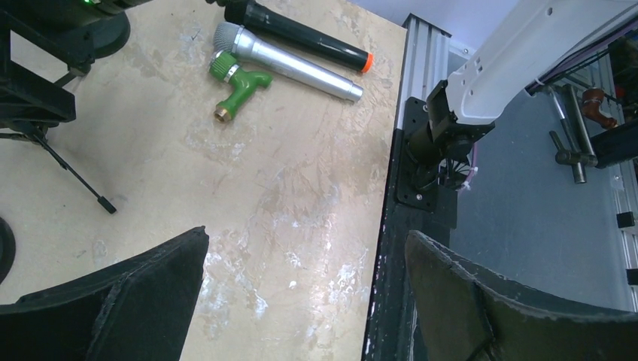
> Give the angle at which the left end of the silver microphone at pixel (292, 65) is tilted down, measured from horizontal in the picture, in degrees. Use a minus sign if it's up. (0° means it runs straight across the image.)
-24
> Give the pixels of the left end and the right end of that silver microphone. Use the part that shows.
(215, 32) and (361, 96)
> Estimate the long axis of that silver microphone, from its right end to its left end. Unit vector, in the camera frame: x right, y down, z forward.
(-0.90, -0.30, -0.30)
